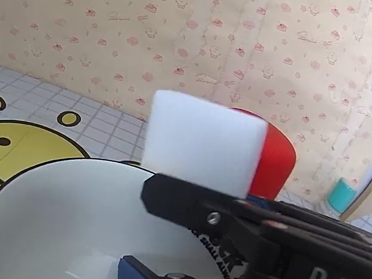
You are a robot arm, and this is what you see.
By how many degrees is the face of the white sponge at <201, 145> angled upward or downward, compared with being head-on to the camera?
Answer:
3 degrees down
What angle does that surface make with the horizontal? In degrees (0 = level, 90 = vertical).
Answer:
72 degrees
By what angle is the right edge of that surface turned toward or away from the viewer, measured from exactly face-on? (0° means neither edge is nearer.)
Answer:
4 degrees toward
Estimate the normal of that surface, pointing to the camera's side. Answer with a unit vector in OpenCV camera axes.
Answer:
(-0.11, 0.04, -0.99)
